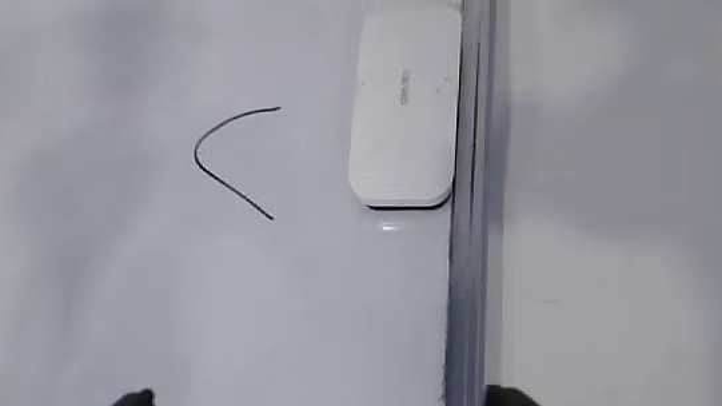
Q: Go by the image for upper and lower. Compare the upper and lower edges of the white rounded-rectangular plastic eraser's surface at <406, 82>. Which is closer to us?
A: the lower edge
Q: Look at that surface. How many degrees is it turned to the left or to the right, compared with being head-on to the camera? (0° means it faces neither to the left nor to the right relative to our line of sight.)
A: to the left by 9 degrees
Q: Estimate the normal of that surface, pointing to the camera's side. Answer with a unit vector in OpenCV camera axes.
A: (-0.18, -0.47, -0.87)
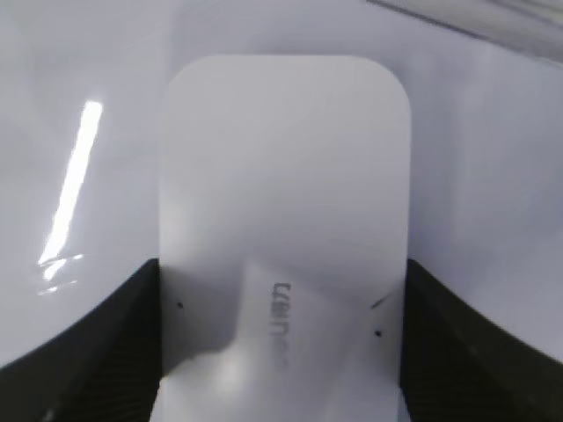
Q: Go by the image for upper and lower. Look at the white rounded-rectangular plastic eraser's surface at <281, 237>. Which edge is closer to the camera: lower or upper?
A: the upper edge
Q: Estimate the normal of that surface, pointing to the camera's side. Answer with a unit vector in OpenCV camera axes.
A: (-0.04, 0.10, -0.99)
